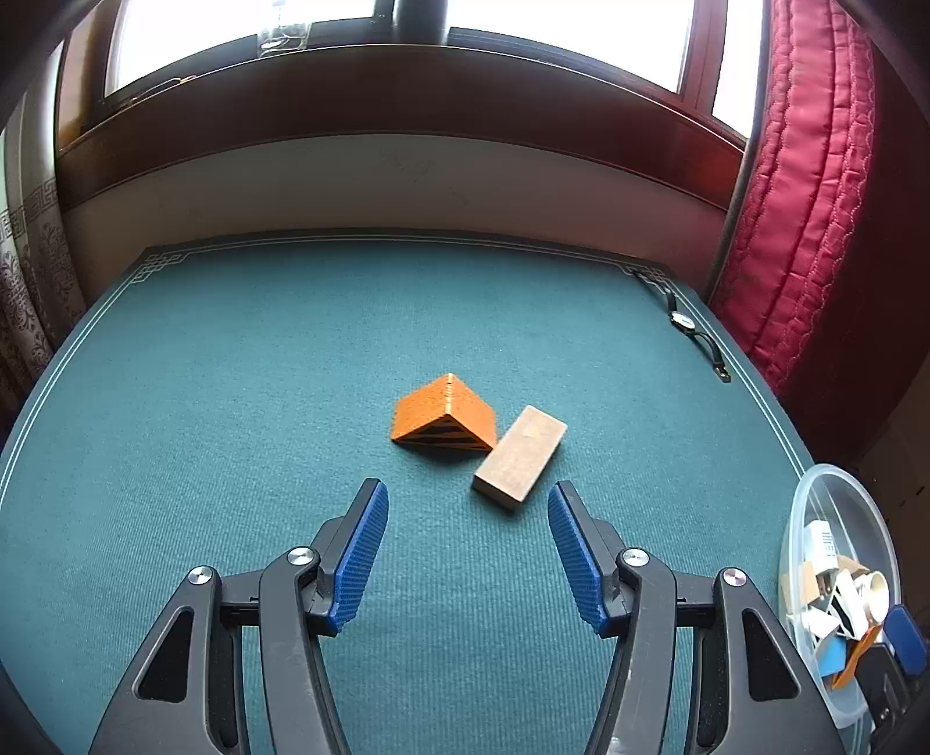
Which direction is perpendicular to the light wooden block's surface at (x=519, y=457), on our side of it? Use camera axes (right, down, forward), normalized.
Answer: x=0.13, y=-0.71, z=-0.69
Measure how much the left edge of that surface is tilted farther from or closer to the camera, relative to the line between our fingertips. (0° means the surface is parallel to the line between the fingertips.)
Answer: closer to the camera by 7°
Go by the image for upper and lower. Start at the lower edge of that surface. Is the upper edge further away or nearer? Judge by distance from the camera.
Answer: further away
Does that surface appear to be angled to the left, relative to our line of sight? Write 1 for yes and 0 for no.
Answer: 0
